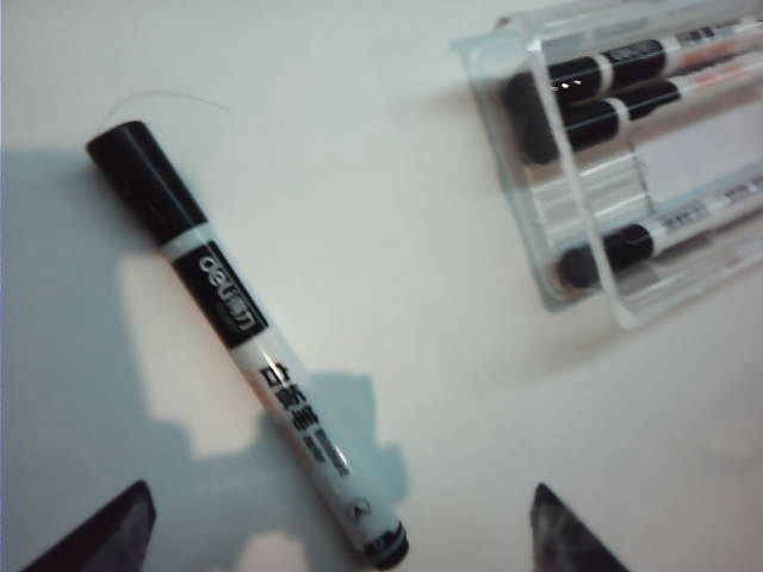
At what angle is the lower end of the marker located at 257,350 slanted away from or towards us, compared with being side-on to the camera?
Away by 9°
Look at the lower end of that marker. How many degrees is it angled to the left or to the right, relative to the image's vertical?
Right by 31°
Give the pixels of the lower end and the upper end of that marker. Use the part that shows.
390,569 and 118,125
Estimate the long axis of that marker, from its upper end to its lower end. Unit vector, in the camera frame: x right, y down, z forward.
(0.48, 0.86, 0.14)
